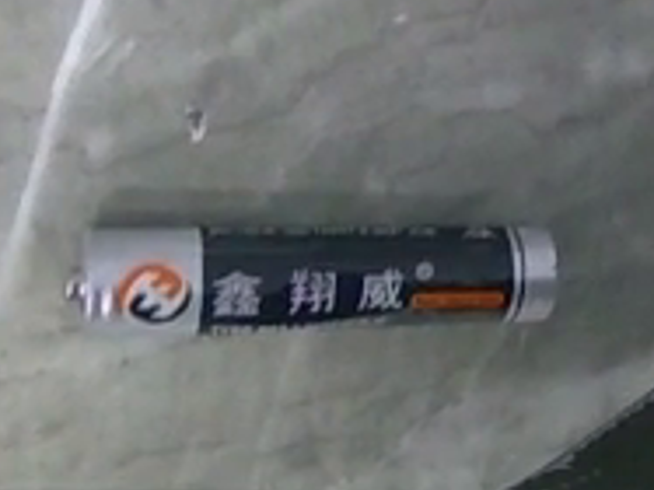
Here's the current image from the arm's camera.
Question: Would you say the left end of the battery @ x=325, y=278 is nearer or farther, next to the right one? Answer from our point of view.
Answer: nearer

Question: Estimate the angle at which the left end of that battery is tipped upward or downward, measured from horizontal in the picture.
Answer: downward by 2°

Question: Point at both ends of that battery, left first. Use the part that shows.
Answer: x=68, y=285 and x=554, y=272

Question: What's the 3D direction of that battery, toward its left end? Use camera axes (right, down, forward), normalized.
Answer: x=-0.99, y=0.00, z=-0.17

